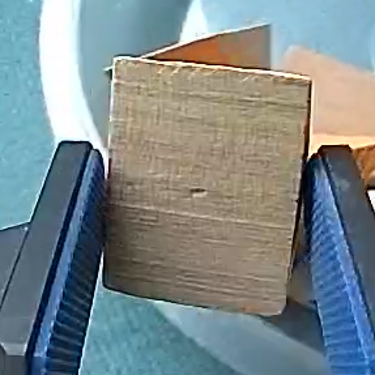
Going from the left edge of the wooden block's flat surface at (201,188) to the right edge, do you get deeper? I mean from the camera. No
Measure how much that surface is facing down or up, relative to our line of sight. Down by 18 deg
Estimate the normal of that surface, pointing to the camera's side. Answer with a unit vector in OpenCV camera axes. x=-0.24, y=0.30, z=-0.92
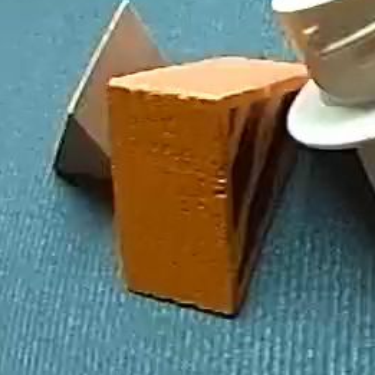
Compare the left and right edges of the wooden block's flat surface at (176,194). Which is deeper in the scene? Left
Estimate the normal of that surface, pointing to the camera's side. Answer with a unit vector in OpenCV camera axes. x=-0.59, y=0.24, z=-0.77
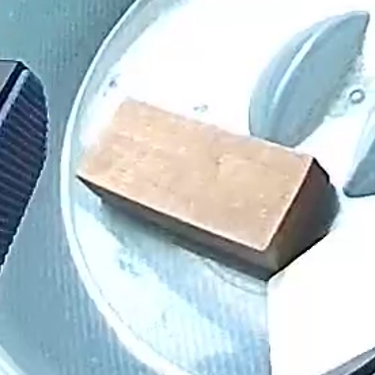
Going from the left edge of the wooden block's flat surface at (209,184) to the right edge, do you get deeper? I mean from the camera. No
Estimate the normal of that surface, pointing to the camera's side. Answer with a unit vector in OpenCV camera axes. x=-0.38, y=-0.43, z=-0.82
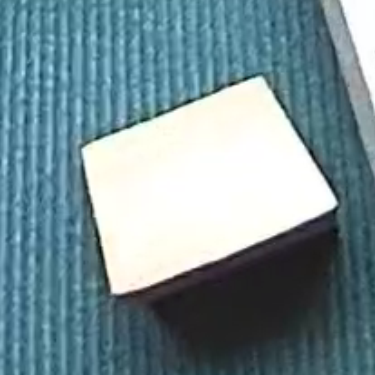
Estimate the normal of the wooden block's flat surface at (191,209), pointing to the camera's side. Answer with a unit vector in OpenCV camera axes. x=-0.36, y=-0.72, z=-0.59
